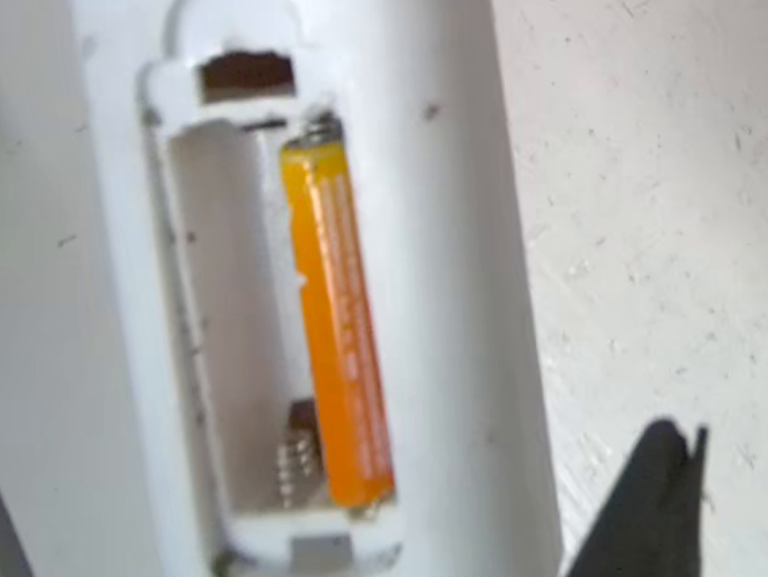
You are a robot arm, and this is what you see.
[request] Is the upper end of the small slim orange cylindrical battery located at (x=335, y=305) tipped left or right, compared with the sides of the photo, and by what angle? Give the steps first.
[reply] Ends: upper (x=310, y=120); lower (x=363, y=507)
Result: left by 8°
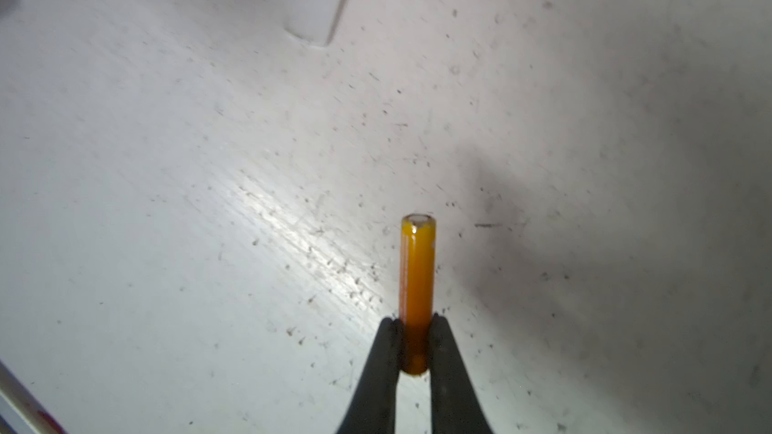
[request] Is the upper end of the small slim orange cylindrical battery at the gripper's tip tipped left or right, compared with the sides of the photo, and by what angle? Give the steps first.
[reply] Ends: upper (x=418, y=214); lower (x=415, y=374)
Result: right by 1°
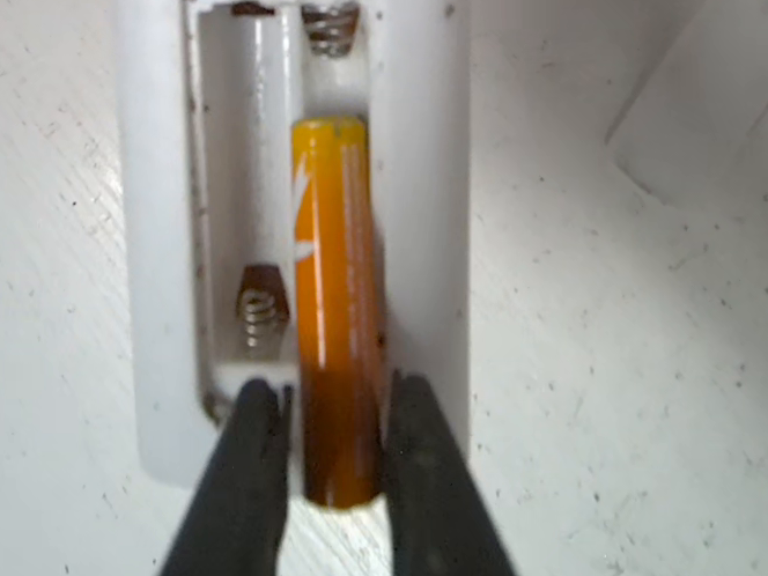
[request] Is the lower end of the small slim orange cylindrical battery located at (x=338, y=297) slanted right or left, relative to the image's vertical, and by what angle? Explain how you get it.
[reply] Ends: lower (x=351, y=507); upper (x=327, y=118)
Result: right by 4°
